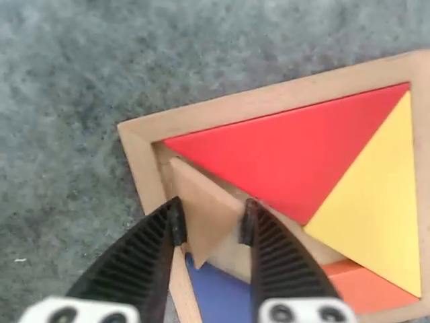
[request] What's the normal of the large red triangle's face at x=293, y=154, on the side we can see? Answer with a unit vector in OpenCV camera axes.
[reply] [0.04, 0.25, -0.97]
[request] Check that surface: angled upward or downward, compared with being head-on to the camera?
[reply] Downward
